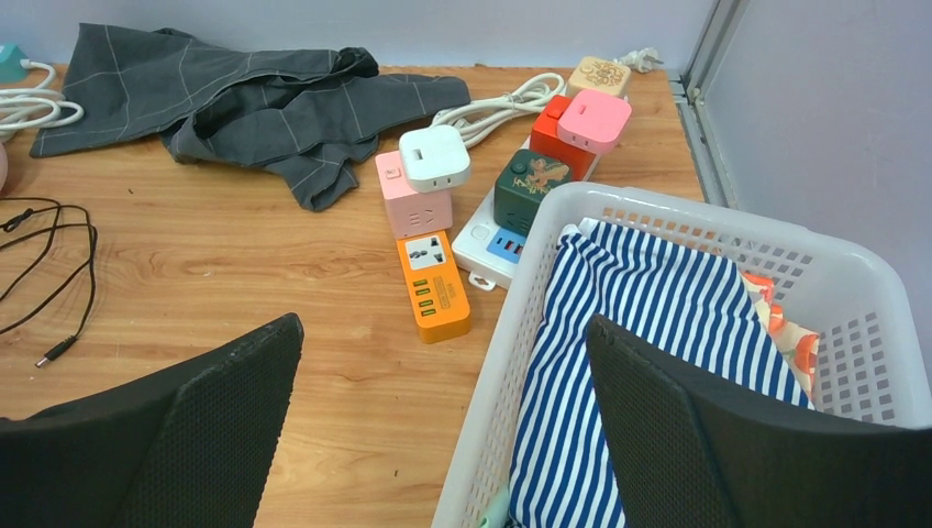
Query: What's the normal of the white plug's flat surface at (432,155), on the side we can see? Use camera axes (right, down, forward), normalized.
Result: [-0.06, -0.53, -0.84]
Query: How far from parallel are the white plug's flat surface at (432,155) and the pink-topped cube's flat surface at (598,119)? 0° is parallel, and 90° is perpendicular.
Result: 1 deg
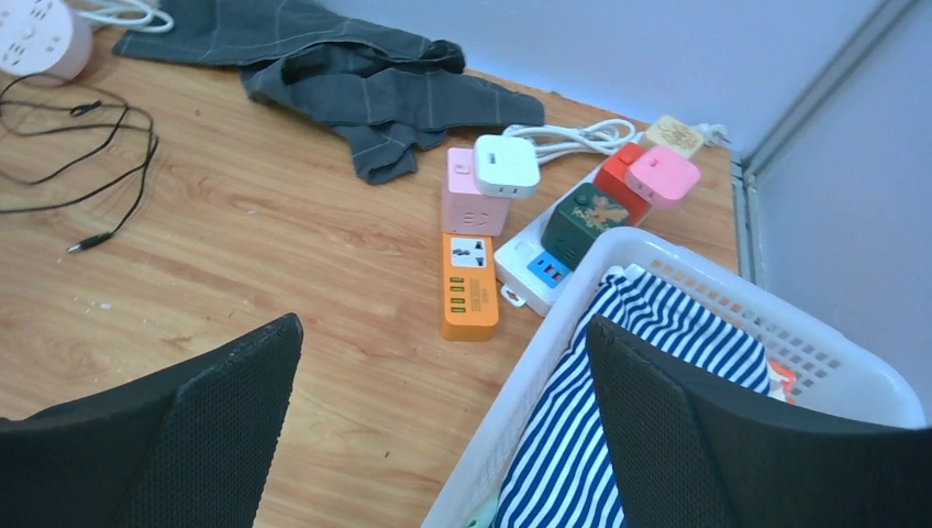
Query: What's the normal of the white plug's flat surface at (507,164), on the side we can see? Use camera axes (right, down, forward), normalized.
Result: [0.10, -0.55, -0.83]
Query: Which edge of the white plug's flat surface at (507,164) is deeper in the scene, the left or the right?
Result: right
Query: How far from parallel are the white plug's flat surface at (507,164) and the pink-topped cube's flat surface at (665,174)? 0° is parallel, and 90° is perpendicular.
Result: 1 deg
